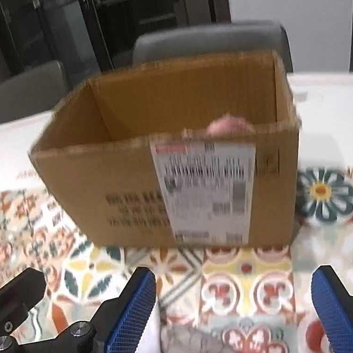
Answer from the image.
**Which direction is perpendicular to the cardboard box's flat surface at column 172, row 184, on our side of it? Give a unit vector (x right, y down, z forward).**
x=-0.17, y=0.71, z=-0.68

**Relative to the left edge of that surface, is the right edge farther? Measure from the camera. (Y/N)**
N

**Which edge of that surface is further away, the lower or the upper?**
the lower edge

